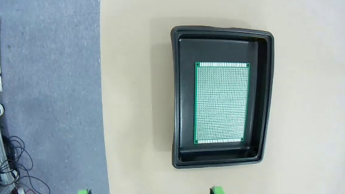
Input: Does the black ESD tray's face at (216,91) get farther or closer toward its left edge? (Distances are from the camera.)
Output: Closer.
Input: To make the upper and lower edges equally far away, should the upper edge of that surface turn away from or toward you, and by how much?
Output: Turn it away from me by 12 deg.
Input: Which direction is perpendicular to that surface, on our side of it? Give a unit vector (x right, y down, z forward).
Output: x=0.08, y=0.23, z=-0.97
